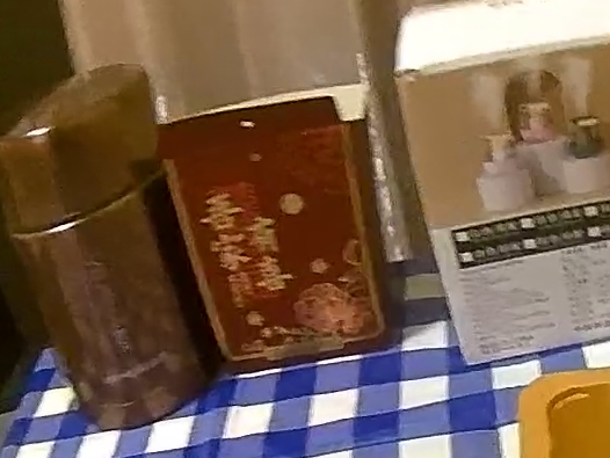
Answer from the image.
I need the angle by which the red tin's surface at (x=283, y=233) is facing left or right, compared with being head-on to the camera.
9 degrees left
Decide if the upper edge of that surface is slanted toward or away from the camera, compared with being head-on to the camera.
toward the camera
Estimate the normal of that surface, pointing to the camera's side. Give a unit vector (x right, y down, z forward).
(-0.12, 0.45, -0.88)
